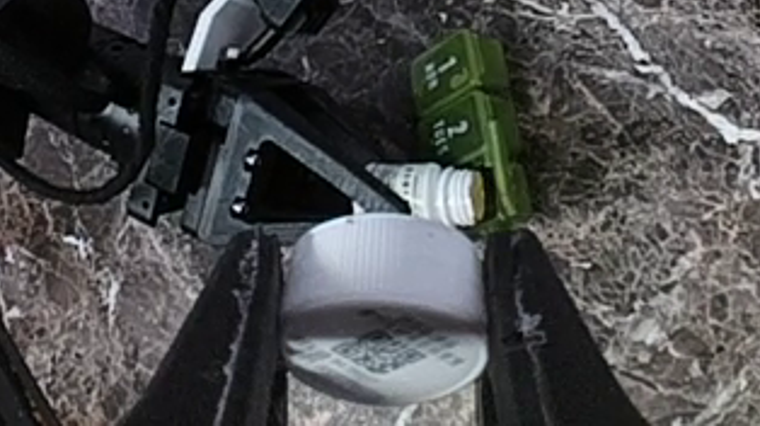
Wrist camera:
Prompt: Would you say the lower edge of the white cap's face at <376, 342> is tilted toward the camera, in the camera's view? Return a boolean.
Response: False

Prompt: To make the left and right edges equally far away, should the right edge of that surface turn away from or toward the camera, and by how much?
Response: Turn it away from the camera by 3 degrees.

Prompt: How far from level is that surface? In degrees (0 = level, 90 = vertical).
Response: 65 degrees.

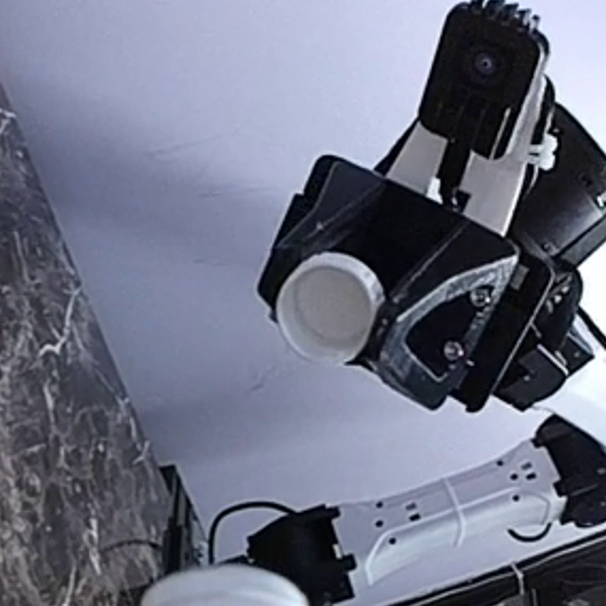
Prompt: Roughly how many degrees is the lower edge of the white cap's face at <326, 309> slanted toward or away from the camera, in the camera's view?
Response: Away by 15 degrees.

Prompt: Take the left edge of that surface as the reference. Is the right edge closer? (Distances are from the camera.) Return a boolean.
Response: True

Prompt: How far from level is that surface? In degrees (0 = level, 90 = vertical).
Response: 65 degrees.

